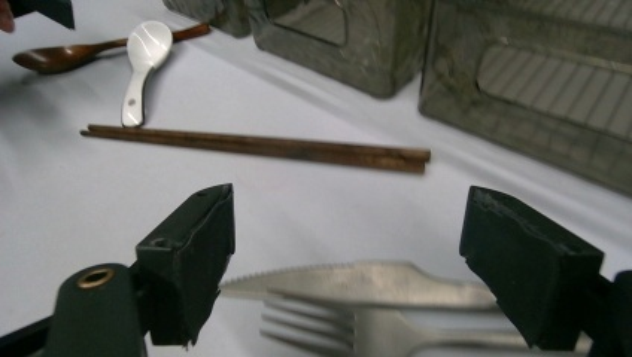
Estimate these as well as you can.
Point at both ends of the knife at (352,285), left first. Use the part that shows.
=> (221,279) and (495,291)
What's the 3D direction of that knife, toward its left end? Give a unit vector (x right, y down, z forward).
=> [-0.99, 0.01, 0.15]
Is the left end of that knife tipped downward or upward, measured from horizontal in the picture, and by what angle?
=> 2 degrees up
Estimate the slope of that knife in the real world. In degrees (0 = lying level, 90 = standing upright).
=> 0 degrees
